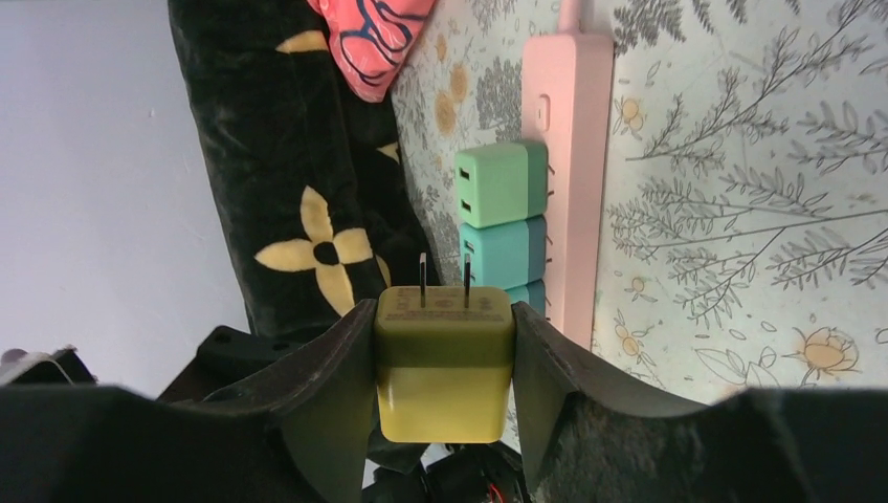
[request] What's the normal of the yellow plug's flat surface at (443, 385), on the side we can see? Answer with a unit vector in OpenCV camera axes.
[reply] x=-0.03, y=0.40, z=-0.92
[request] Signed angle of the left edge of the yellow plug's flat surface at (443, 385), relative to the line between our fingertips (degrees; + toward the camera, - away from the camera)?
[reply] -1
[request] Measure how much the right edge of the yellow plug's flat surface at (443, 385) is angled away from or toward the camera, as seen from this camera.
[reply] toward the camera by 2 deg
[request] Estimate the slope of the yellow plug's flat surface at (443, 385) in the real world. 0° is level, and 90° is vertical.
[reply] 62 deg
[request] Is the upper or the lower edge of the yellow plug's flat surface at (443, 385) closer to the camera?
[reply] the upper edge
